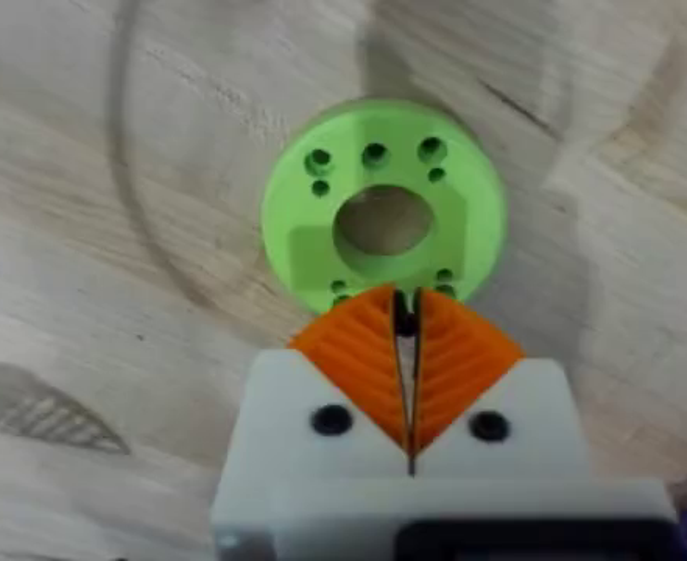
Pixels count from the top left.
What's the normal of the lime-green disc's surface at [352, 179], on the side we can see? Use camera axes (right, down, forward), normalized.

(-0.05, 0.52, -0.85)

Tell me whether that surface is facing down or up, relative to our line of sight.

Down

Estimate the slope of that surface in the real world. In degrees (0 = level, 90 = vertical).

0 deg

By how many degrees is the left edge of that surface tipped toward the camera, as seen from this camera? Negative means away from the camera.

-2

